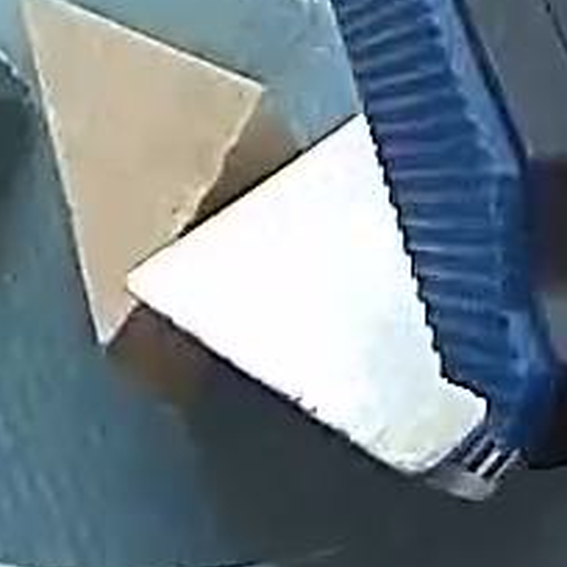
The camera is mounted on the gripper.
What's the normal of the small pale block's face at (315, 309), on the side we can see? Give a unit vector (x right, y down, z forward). x=0.19, y=-0.72, z=-0.67
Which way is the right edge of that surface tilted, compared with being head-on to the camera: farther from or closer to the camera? farther from the camera
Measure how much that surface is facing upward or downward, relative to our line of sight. 46° upward
